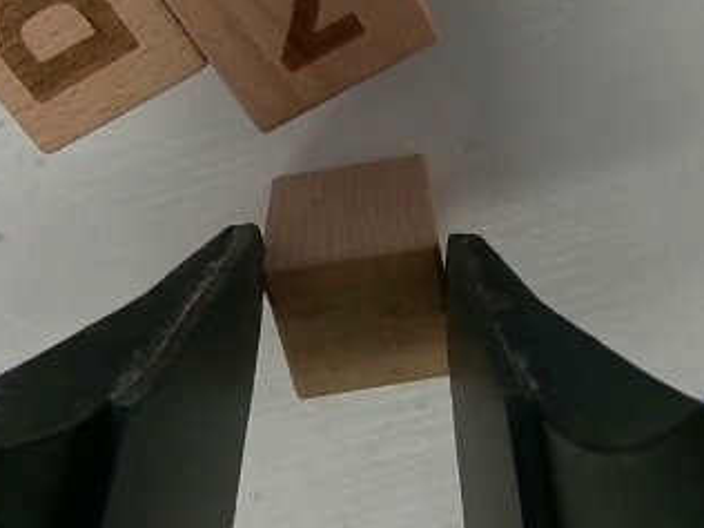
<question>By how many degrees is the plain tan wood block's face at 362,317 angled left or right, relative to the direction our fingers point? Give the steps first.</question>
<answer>Normal (right, down, forward): [-0.03, 0.61, -0.79]
Fingers: [0.03, -0.85, 0.53]
Result: 1° right</answer>
